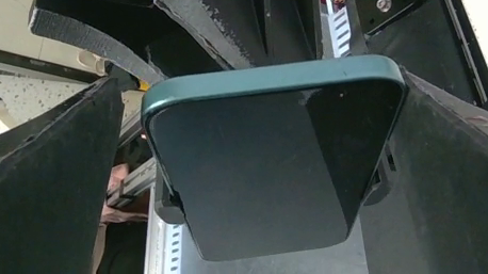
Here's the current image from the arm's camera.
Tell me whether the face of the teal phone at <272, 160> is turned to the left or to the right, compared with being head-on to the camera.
right
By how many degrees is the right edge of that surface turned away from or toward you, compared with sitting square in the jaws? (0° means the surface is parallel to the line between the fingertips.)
away by 5°
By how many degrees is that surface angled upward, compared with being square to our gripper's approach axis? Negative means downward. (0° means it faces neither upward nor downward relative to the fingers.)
7
